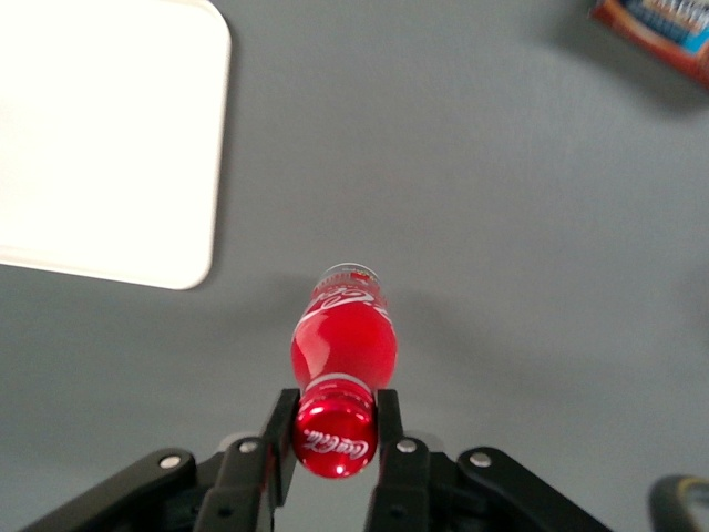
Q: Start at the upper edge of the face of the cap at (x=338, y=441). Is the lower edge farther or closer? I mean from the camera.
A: farther
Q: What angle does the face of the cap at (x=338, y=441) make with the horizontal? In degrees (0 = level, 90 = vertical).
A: 4 deg
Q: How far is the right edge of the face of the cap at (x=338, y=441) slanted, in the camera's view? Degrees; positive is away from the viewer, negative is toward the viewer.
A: -3
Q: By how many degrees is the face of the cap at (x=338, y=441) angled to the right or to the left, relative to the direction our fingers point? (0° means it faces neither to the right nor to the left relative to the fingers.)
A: 0 deg
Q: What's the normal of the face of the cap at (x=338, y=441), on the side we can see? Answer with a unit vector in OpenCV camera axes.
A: [-0.02, 0.11, -0.99]
